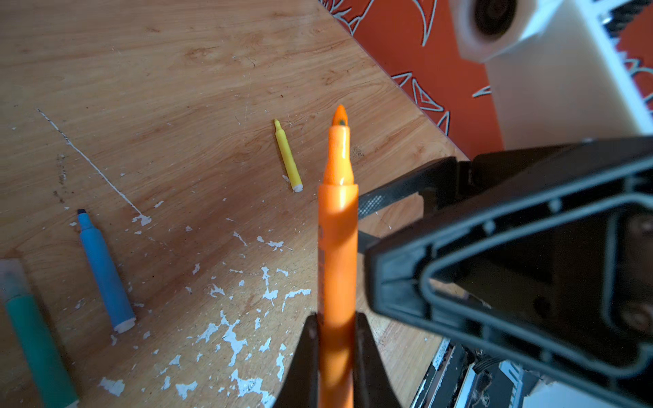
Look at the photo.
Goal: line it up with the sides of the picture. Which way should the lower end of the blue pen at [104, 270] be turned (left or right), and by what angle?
turn it left by 21°

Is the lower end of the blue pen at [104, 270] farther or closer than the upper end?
closer

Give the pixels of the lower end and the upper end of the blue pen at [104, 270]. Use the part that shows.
[127, 330] and [81, 208]

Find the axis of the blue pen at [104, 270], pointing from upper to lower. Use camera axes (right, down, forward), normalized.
x=0.55, y=0.81, z=-0.19

